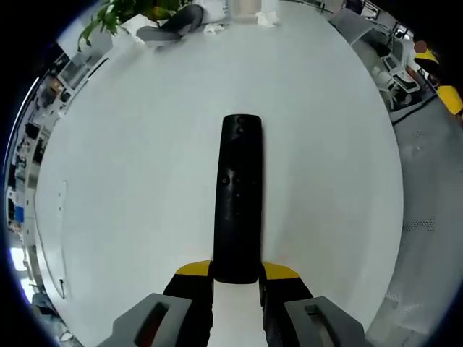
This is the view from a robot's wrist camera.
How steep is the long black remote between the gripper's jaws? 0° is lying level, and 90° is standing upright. 1°.
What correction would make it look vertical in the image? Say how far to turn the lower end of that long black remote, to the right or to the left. Turn it to the right by 3°.
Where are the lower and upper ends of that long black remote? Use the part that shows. (234,283) and (243,114)
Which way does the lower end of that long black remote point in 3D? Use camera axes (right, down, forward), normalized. x=-0.06, y=0.97, z=-0.26
